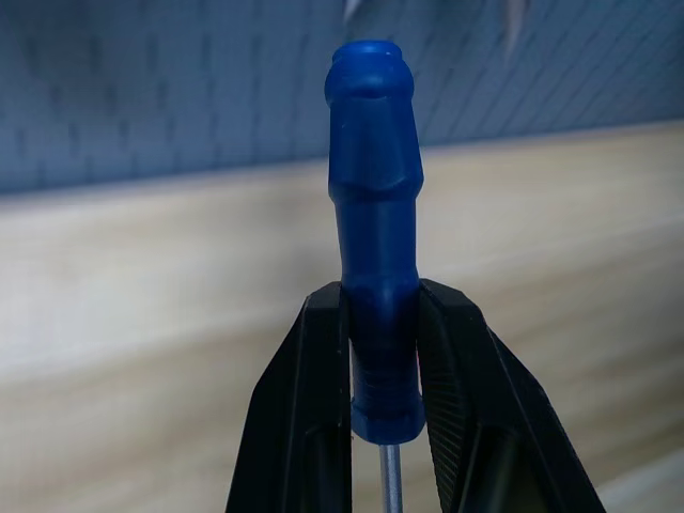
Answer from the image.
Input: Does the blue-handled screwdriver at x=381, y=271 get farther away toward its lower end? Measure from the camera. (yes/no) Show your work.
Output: Ends: lower x=392, y=511; upper x=369, y=40
Axis, upper to lower (right, down, forward): (0.07, 0.98, 0.18)
Result: Yes.
